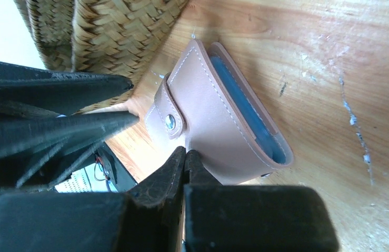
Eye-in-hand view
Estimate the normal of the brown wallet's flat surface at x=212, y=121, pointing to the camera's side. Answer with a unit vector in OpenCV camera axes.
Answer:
[-0.75, 0.27, -0.60]
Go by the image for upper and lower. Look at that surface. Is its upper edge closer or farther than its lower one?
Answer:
closer
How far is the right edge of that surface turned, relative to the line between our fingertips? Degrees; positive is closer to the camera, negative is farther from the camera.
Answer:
48
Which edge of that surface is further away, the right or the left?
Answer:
left
